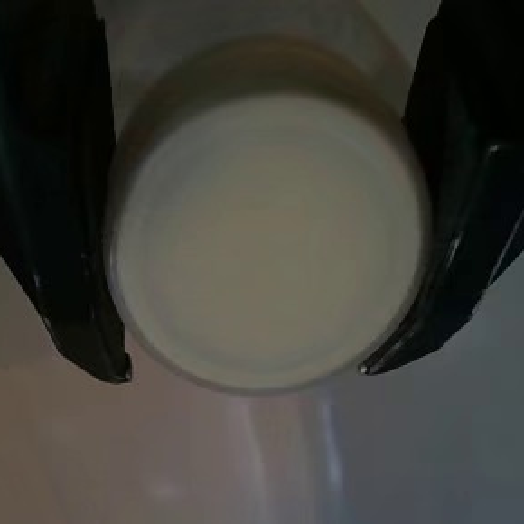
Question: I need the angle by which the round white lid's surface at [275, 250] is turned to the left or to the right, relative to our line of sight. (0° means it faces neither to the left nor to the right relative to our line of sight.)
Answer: Right by 10 degrees

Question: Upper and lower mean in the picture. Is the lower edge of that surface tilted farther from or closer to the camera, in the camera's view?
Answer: Farther

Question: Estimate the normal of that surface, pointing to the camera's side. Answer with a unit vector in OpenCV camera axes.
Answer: (0.14, 0.38, -0.92)

